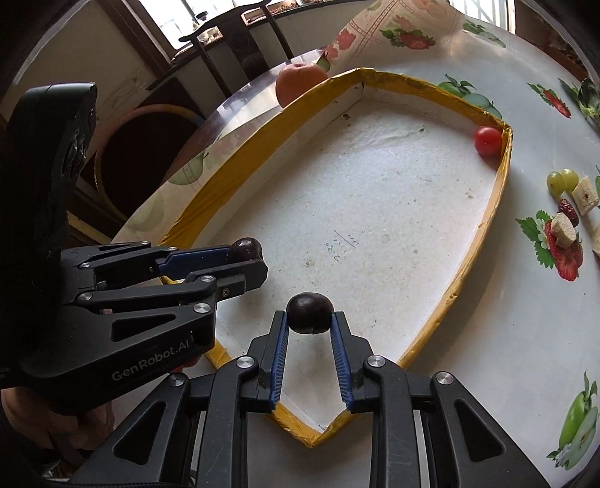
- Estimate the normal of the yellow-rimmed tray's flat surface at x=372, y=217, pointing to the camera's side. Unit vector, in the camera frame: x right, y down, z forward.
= (-0.31, -0.41, -0.86)
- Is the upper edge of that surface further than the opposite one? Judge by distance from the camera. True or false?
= true
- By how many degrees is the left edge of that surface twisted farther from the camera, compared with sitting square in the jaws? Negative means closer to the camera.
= 17
